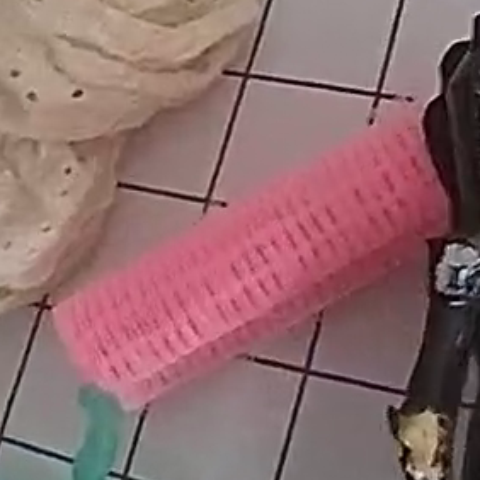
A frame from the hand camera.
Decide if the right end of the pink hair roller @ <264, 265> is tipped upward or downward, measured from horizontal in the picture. up
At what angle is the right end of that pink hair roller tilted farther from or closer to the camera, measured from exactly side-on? closer by 7°
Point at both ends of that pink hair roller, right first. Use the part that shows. <448, 156> and <79, 370>
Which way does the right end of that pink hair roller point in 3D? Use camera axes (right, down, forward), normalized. x=0.86, y=-0.50, z=-0.12
